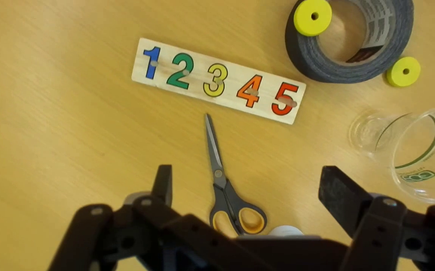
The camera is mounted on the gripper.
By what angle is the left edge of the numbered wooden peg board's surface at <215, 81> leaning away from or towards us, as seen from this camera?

0 degrees

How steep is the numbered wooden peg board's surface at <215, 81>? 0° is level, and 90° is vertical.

1 degree

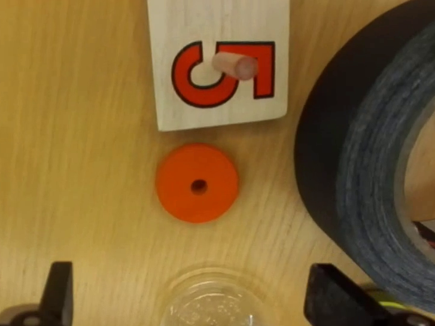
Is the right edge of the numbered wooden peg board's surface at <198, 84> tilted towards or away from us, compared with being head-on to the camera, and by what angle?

away from us by 6 degrees

